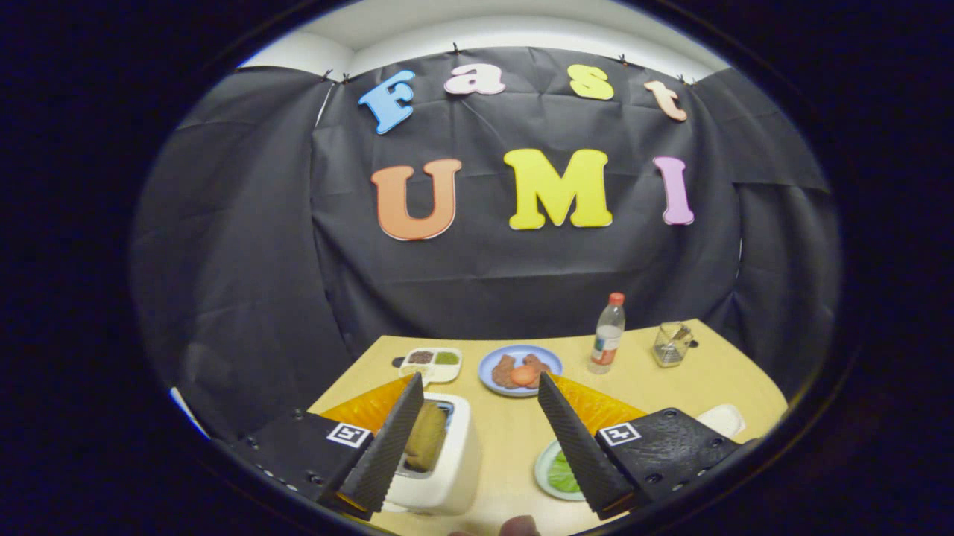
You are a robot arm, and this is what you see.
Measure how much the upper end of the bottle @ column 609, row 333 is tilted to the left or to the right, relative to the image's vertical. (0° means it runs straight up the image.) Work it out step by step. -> Ends: upper column 617, row 292; lower column 597, row 373
Result: 14 degrees right
